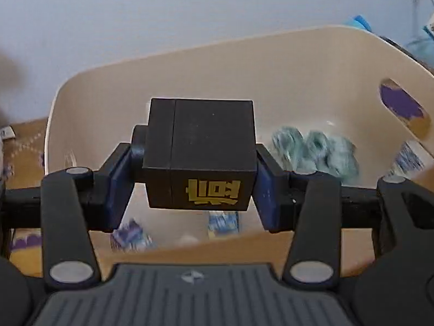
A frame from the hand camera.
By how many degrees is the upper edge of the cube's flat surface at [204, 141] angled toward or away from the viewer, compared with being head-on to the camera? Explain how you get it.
Normal (right, down, forward): (0.01, -0.57, -0.82)
Result: 38 deg away from the viewer
